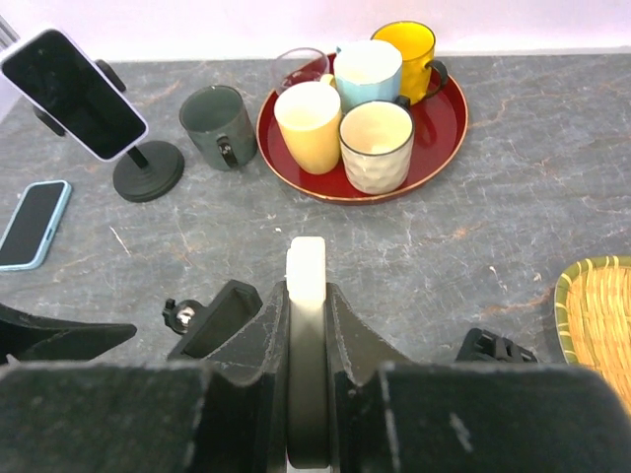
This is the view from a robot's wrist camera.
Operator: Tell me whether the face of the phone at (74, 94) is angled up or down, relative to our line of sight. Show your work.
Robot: Normal (right, down, forward): (0.60, 0.58, -0.56)
Result: down
